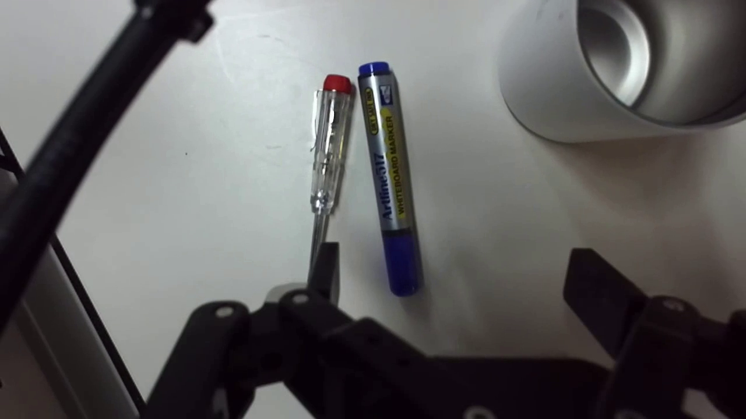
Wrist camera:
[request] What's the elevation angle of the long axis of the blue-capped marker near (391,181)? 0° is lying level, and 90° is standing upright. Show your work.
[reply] Ends: upper (376,61); lower (405,296)
Axis, lower to upper (right, down, forward): [-0.13, -0.98, -0.17]
Up: [-0.04, 0.13, -0.99]
Result: 3 degrees
